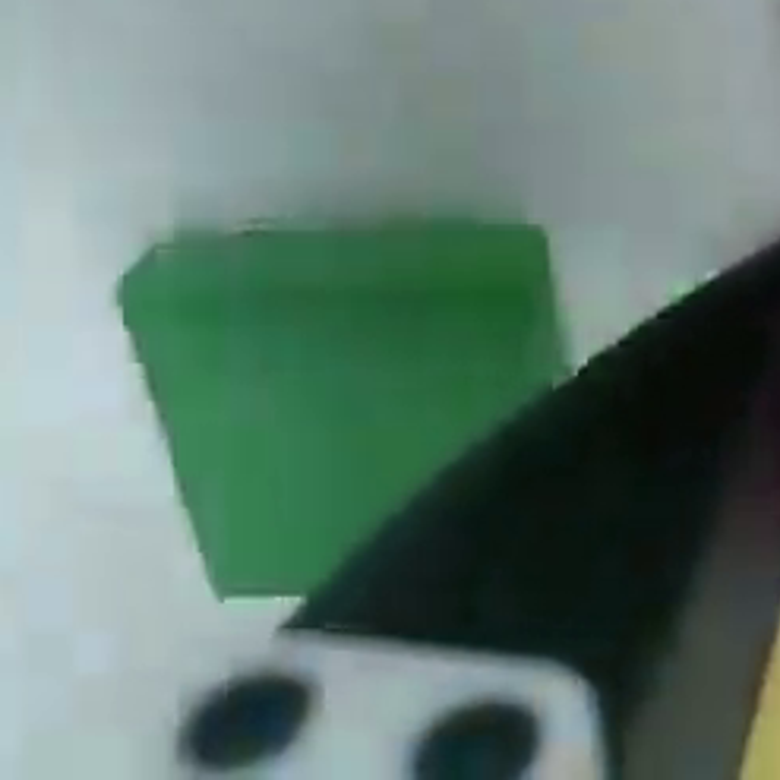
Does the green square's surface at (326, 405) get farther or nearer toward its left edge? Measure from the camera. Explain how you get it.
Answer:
Normal (right, down, forward): [-0.33, 0.62, -0.71]
Result: Farther
